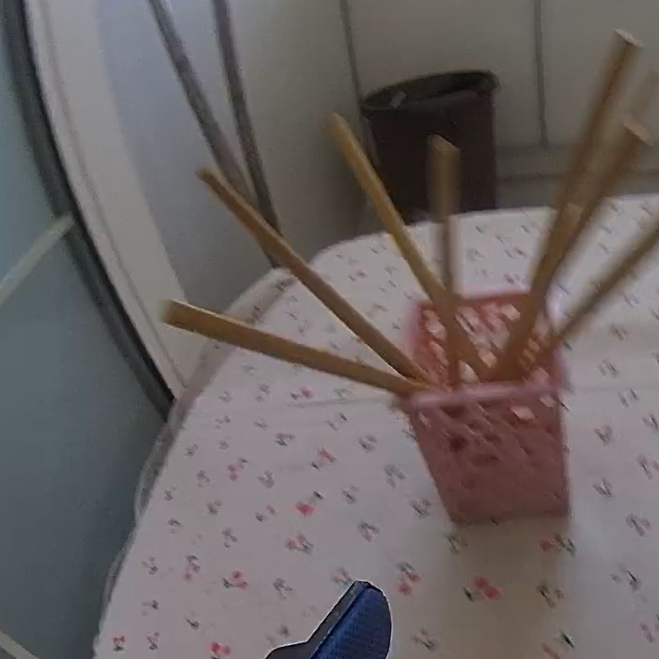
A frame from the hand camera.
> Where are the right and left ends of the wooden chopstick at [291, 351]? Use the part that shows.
[423, 392] and [163, 309]
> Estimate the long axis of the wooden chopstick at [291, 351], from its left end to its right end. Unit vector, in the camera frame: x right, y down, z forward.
[0.74, 0.28, 0.61]
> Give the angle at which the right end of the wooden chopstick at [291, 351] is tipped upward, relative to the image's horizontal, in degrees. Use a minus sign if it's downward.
-18
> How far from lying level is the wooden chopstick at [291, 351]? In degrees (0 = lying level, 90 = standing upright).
51 deg
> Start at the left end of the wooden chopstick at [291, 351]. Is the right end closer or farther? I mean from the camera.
farther
